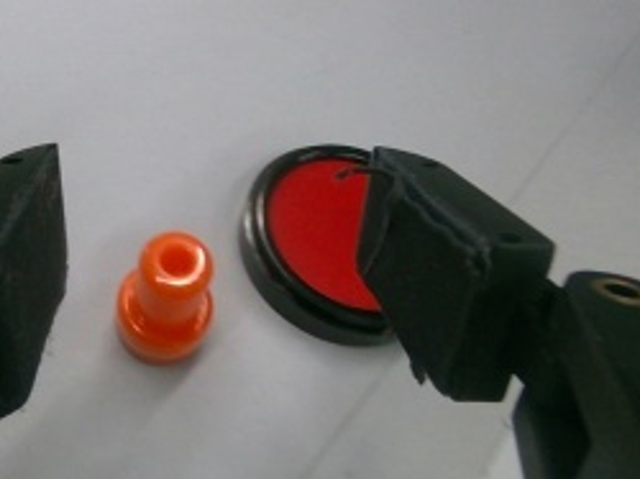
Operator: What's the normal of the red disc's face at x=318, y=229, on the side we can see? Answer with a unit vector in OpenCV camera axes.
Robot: x=0.37, y=-0.52, z=-0.77
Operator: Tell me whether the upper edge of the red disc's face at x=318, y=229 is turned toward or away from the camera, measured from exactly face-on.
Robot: Away.
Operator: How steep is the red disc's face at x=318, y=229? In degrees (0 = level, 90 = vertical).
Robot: 1°.
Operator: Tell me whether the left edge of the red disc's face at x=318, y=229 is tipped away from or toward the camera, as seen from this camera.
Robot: Toward.
